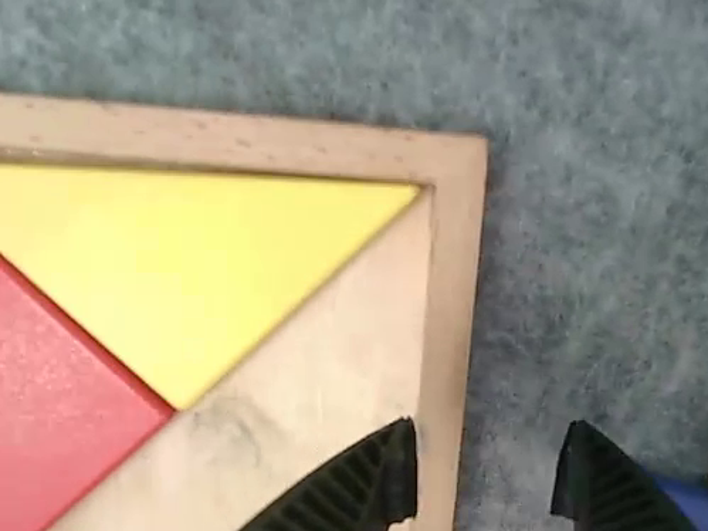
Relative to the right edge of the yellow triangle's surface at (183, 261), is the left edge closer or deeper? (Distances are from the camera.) Deeper.
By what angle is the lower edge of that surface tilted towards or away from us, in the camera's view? 9 degrees away.
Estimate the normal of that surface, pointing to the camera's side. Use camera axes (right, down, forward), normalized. [-0.13, 0.14, -0.98]
